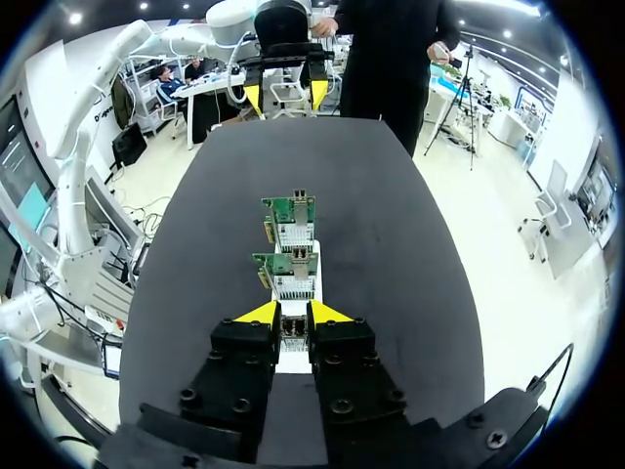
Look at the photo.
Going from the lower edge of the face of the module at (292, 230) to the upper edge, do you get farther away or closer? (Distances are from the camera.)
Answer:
closer
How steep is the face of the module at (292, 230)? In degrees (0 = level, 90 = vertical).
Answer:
86 degrees
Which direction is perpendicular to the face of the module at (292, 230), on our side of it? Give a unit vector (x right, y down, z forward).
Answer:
[-0.02, 0.79, -0.62]
